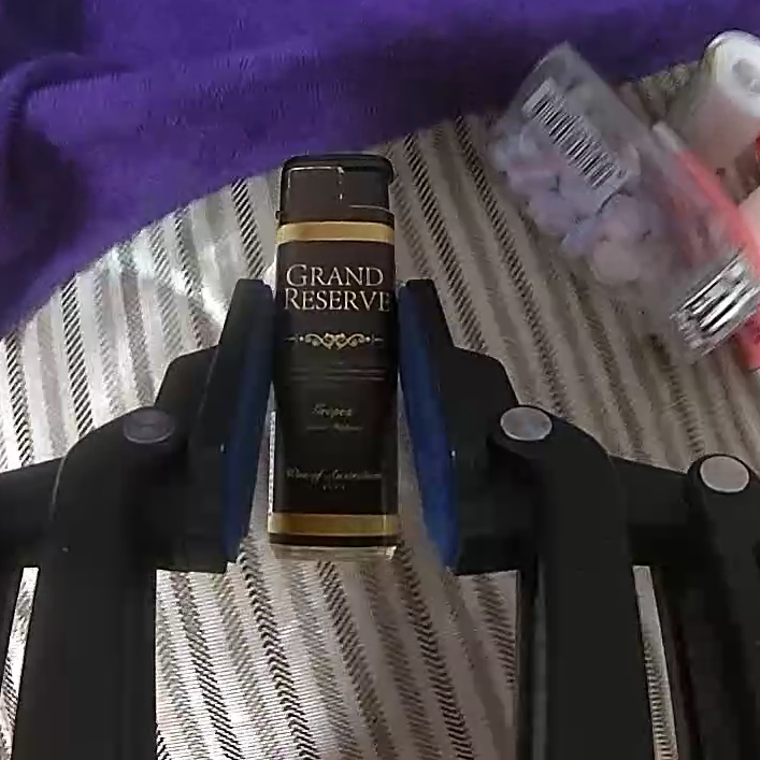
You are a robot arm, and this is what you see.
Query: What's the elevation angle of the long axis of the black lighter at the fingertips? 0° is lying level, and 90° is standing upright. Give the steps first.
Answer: Ends: lower (342, 558); upper (327, 154)
Axis, upper to lower (right, down, forward): (0.06, 0.99, -0.13)
Up: (0.11, -0.16, -0.98)
Result: 2°.
